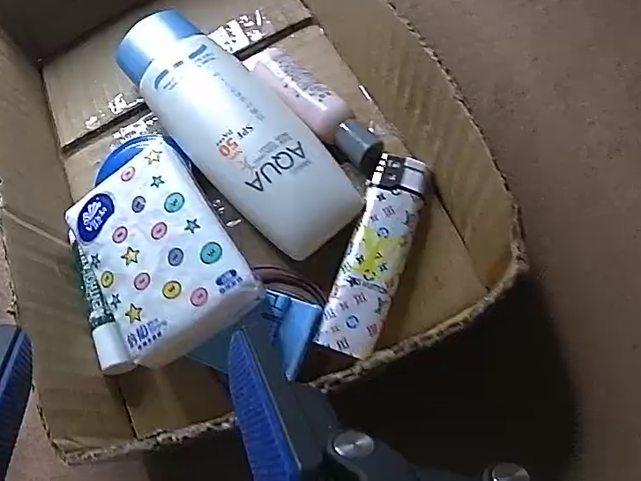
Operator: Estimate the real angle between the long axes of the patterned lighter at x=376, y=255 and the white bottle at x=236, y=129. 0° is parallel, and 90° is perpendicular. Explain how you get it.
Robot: Ends: lower x=337, y=351; upper x=409, y=156
Axis, upper to lower (right, down, forward): (-0.37, 0.89, -0.28)
Other ends: upper x=135, y=24; lower x=332, y=239
Other axis, lower to upper: (-0.63, -0.73, 0.28)
Result: 60 degrees
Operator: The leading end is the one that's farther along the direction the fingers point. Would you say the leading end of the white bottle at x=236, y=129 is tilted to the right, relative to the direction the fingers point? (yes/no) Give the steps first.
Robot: Ends: upper x=135, y=24; lower x=332, y=239
Axis, lower to upper (right, down, forward): (-0.63, -0.73, 0.28)
Fingers: (-0.33, -0.33, 0.88)
Result: no
